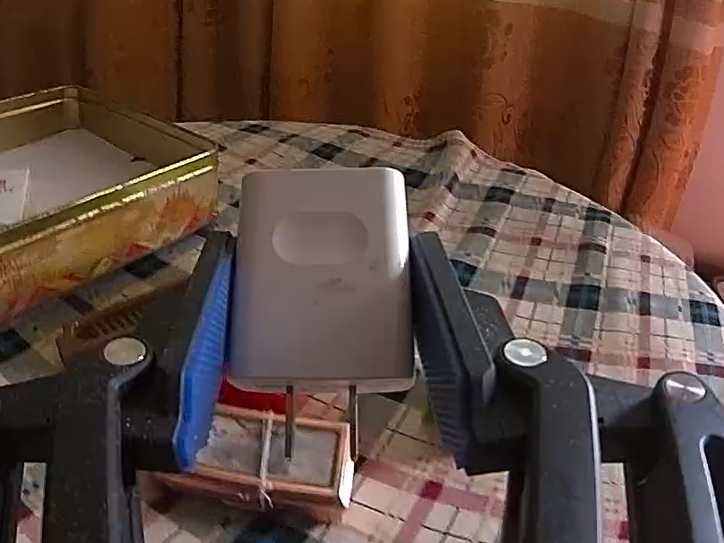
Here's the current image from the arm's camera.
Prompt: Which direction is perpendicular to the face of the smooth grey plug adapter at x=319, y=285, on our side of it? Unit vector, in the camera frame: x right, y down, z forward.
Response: x=0.03, y=-0.30, z=-0.95

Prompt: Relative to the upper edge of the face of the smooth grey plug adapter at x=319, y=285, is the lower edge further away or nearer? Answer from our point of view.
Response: nearer

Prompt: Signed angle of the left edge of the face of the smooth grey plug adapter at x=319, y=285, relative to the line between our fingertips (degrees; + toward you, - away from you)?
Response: -3

